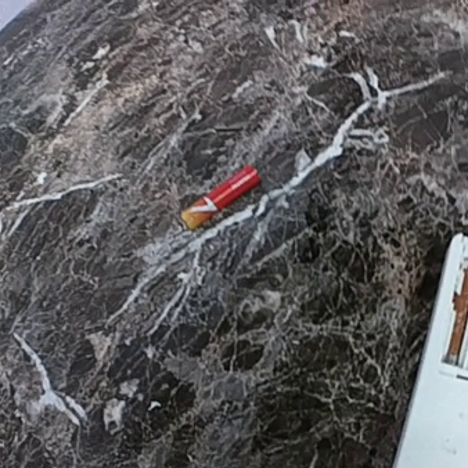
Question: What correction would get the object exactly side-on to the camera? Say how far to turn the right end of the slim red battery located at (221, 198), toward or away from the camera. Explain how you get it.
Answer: Ends: right (257, 172); left (185, 224)
Axis, left to right (right, down, forward): x=0.81, y=-0.59, z=0.03
Result: Turn it 3 degrees toward the camera

